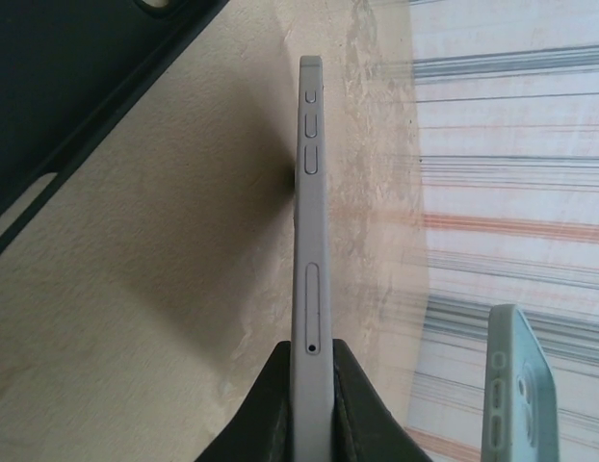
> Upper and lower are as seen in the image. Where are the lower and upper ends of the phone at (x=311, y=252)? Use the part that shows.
(x=313, y=461) and (x=310, y=56)
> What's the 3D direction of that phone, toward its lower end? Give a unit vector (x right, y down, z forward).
x=-0.01, y=0.83, z=-0.56
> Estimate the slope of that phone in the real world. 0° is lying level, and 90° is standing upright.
19°
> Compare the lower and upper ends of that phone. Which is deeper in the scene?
The upper end
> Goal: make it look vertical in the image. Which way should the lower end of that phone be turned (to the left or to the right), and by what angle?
0°
